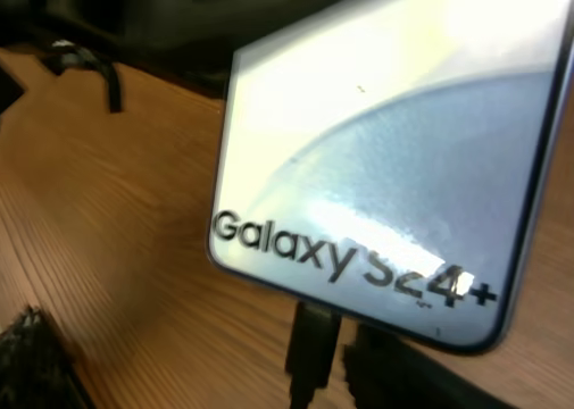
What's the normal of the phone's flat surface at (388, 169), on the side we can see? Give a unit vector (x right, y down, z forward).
x=-0.32, y=-0.01, z=-0.95
